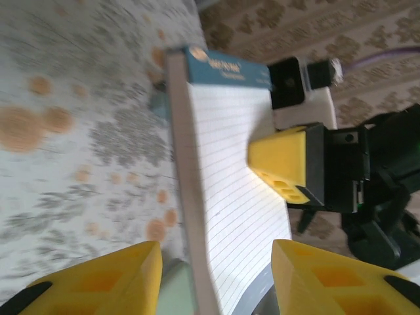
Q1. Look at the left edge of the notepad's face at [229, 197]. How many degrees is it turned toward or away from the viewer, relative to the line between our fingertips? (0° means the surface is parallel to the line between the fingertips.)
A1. 52 deg toward the viewer

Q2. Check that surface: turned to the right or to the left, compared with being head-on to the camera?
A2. to the right

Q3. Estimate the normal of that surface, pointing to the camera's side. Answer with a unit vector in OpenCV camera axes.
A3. (0.78, -0.03, -0.63)

